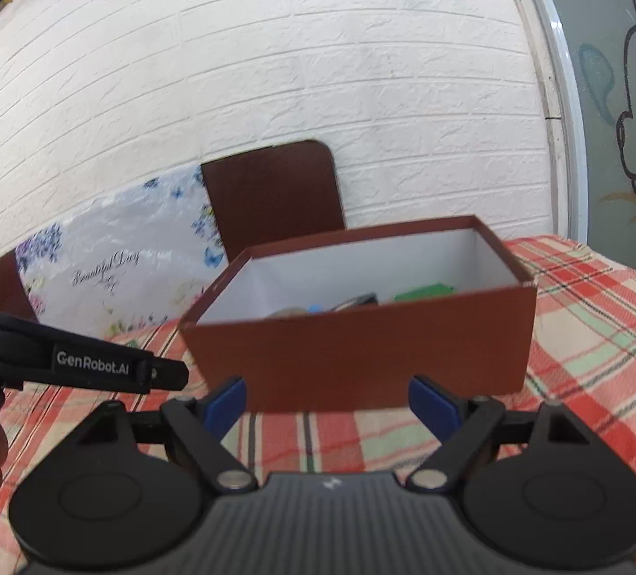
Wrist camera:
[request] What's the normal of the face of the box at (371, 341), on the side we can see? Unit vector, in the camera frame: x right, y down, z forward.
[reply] x=-0.16, y=0.48, z=-0.86
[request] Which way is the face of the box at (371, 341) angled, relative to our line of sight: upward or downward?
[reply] Down.
